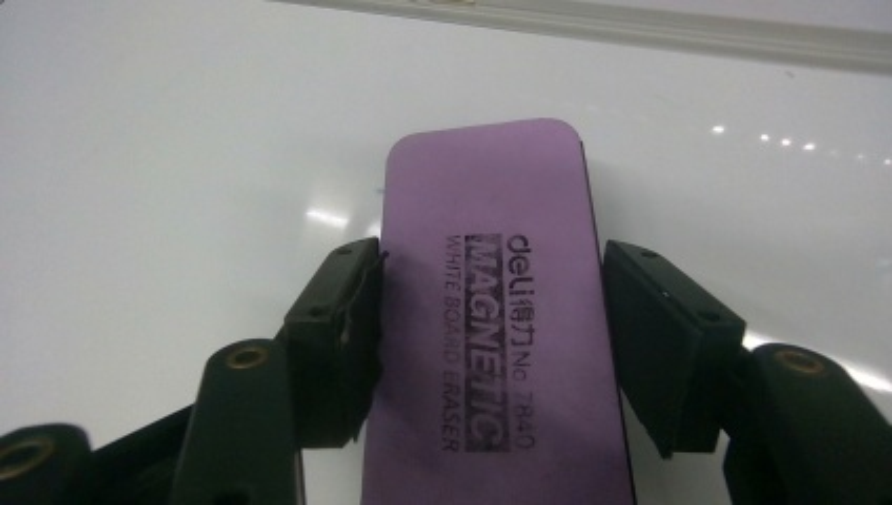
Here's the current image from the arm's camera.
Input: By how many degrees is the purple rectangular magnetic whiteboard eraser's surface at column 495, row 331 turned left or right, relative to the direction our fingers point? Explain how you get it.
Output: Normal (right, down, forward): x=-0.17, y=-0.40, z=-0.90
Fingers: x=-0.01, y=-0.31, z=0.95
Result: 14° left
